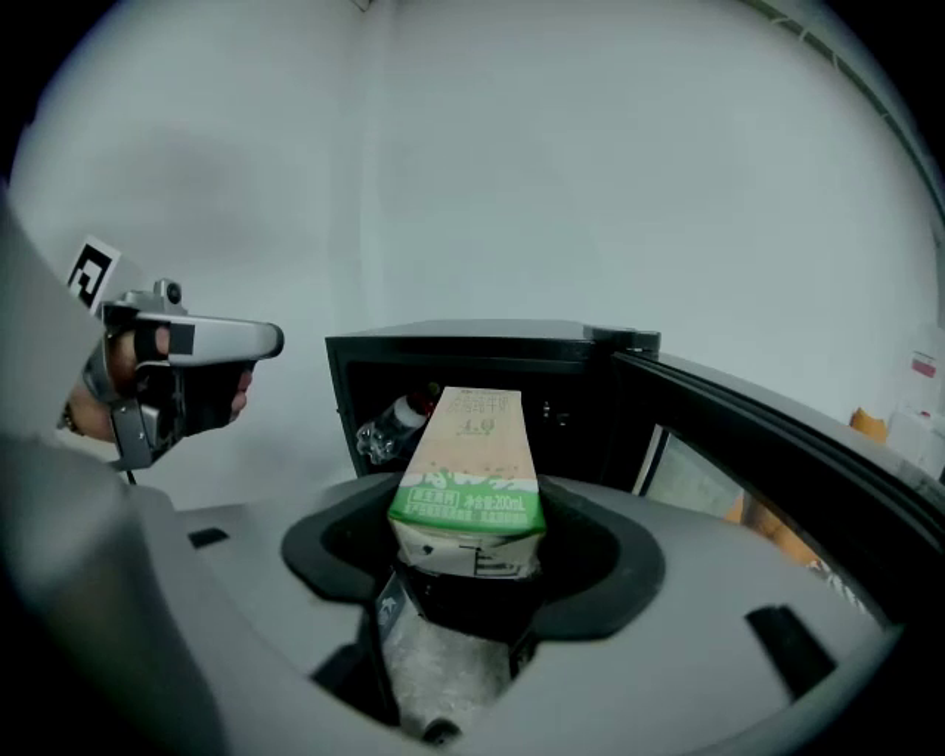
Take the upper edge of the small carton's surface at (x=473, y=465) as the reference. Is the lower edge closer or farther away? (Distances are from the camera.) closer
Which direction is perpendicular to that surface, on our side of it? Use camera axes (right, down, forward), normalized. [0.05, -0.90, -0.43]
